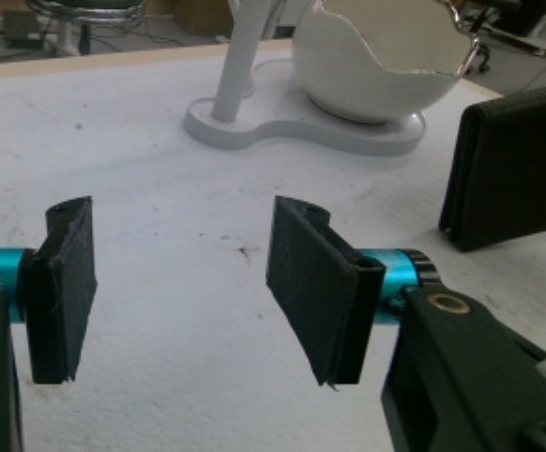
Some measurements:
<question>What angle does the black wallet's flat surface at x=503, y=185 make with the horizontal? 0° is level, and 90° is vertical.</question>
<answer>70°</answer>
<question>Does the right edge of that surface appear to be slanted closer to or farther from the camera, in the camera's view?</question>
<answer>farther</answer>
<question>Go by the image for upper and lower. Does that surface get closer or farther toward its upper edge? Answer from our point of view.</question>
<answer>closer</answer>
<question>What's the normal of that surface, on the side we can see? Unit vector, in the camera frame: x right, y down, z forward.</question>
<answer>[0.31, 0.38, -0.87]</answer>
